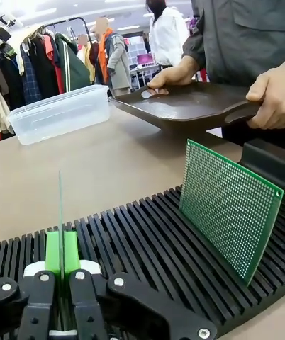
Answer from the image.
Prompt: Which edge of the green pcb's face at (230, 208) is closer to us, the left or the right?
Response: the right edge

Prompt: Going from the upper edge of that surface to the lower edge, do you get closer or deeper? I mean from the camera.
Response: deeper

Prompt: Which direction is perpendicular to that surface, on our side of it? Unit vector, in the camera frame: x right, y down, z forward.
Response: (-0.92, 0.08, -0.38)

